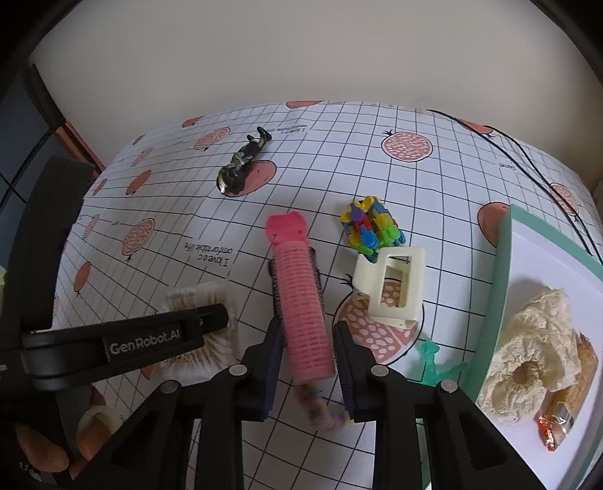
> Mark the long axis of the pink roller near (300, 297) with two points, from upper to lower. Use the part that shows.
(285, 212) and (316, 381)
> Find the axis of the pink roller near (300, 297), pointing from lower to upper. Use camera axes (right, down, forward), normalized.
(-0.17, -0.81, 0.56)
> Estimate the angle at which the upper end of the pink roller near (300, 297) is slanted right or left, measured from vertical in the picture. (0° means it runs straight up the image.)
11° left
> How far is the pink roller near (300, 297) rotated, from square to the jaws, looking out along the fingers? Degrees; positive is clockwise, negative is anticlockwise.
-14
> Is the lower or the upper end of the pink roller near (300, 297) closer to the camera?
The lower end
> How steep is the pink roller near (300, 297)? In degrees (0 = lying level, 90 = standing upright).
0°
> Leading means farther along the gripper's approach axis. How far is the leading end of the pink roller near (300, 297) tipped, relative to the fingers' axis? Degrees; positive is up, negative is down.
46
